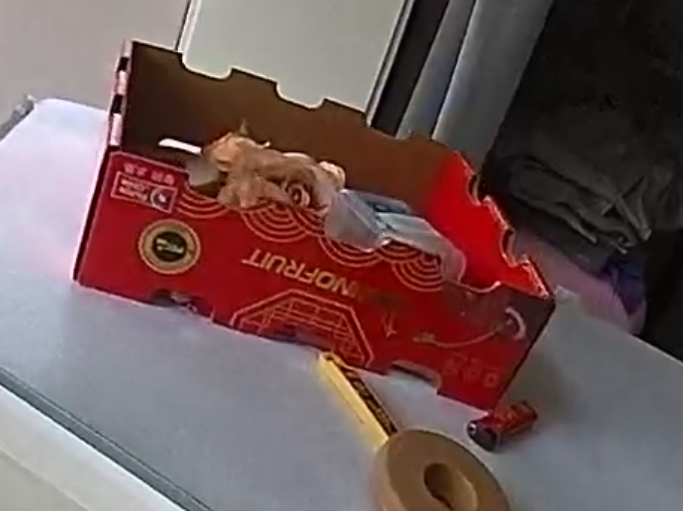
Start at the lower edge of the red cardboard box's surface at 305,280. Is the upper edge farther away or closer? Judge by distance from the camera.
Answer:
closer
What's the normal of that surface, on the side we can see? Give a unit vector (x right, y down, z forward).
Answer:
x=0.13, y=0.48, z=-0.87
